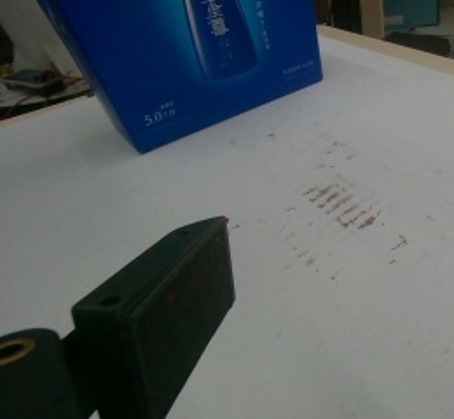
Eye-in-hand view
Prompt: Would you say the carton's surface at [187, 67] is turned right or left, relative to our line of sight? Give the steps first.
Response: Normal (right, down, forward): (0.39, 0.46, -0.80)
Result: Right.

